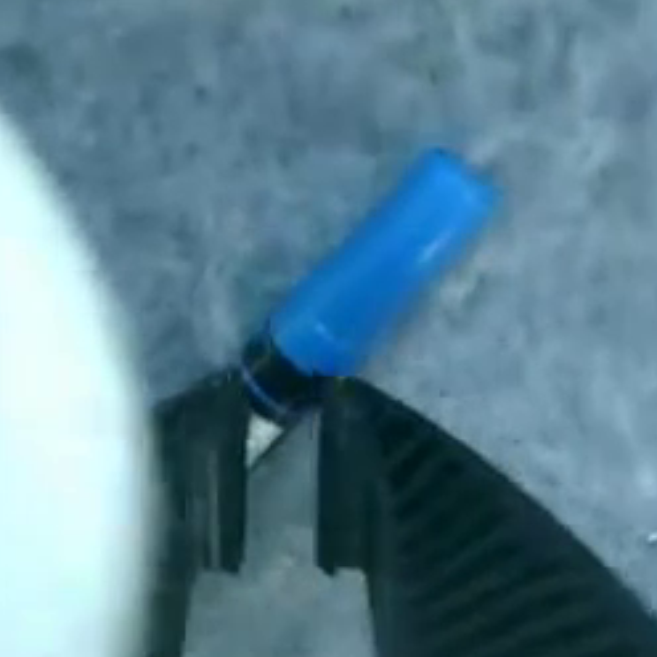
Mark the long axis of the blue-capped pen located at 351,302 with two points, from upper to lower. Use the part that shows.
474,167 and 226,440
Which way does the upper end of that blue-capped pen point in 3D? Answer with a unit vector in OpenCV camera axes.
x=0.63, y=-0.68, z=-0.37
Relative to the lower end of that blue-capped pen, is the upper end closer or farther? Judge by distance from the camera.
Closer
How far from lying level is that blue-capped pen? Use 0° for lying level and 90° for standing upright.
1 degree
